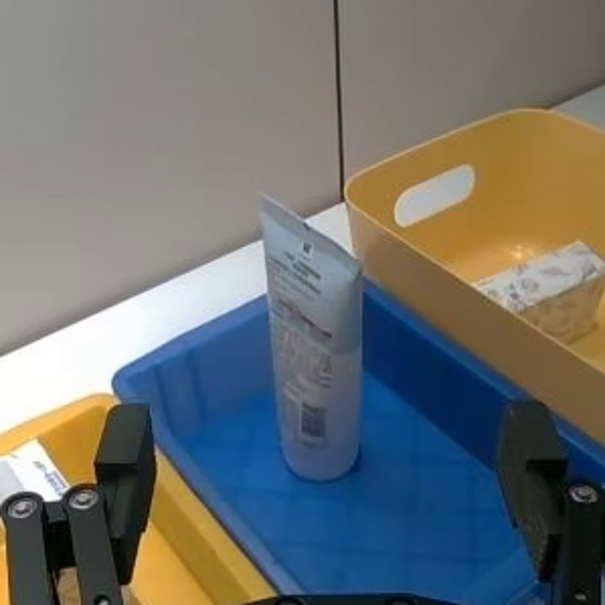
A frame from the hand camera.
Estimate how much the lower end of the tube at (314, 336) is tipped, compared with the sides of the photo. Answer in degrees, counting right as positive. 5
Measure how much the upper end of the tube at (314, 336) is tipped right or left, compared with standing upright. 5 degrees left
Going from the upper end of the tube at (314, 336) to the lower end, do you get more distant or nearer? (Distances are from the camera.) more distant
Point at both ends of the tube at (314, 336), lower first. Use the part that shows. (326, 480) and (302, 193)
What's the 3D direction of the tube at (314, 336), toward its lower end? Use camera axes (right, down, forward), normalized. [0.07, 0.75, 0.65]
